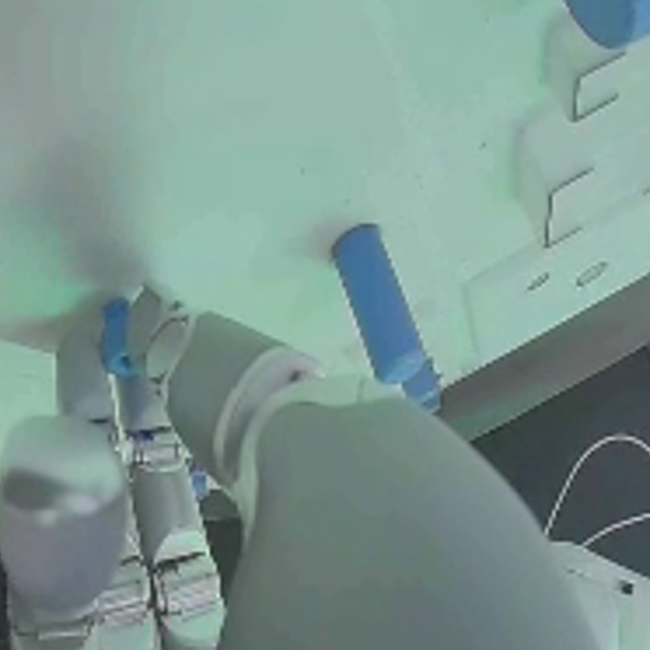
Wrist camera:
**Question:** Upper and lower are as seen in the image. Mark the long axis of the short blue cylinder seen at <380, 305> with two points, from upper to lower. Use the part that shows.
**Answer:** <350, 232> and <408, 380>

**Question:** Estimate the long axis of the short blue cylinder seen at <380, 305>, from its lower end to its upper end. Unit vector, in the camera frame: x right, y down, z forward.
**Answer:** [-0.34, -0.81, 0.48]

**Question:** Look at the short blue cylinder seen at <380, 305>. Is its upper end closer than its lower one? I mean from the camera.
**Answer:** no

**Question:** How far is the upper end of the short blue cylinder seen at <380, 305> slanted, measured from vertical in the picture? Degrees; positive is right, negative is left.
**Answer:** -21

